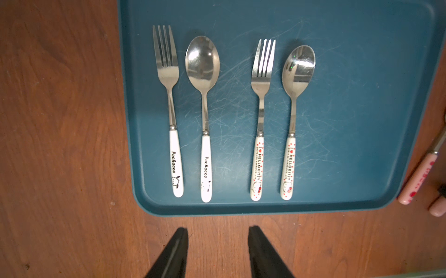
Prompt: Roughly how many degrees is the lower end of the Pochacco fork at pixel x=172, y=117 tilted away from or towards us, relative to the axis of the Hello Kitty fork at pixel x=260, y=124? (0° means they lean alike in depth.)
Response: 2° towards

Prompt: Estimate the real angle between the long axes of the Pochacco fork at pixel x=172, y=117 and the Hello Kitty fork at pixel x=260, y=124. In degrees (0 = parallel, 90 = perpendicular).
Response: 3°

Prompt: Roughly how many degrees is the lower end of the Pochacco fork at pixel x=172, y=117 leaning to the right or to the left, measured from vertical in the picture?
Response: 5° right

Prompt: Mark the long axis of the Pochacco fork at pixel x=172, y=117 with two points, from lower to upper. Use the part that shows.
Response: x=179, y=197 and x=164, y=25

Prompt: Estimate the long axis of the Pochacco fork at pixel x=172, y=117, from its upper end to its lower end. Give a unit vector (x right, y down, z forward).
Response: (0.04, 0.99, 0.13)

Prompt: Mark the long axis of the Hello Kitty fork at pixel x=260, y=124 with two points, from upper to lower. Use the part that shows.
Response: x=264, y=39 and x=256, y=201

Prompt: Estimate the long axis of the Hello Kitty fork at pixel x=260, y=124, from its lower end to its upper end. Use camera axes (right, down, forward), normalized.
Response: (0.01, -0.99, -0.15)

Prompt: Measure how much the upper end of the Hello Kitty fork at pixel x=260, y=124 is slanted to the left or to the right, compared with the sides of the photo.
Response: 3° right

